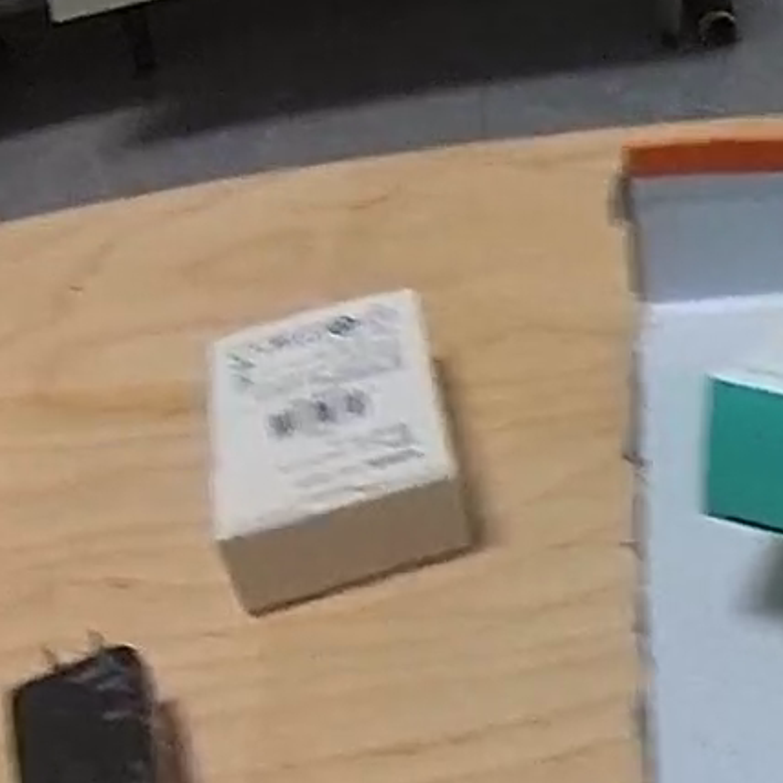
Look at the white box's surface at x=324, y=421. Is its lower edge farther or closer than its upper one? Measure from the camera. closer
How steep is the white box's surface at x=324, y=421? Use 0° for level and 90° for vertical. 1°
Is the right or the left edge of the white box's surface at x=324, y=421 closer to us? right
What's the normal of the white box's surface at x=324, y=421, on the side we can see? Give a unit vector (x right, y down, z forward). [-0.20, -0.77, -0.60]
